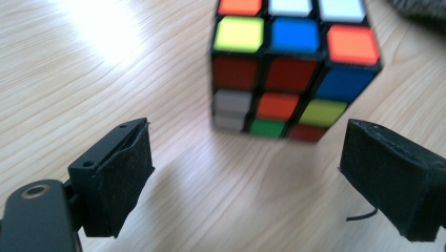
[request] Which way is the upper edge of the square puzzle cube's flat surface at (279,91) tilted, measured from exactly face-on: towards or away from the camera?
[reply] towards
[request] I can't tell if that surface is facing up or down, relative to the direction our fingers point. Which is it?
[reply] down
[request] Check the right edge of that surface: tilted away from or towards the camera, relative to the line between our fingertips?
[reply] towards
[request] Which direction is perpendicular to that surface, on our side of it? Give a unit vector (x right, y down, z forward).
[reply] (-0.15, 0.86, -0.49)
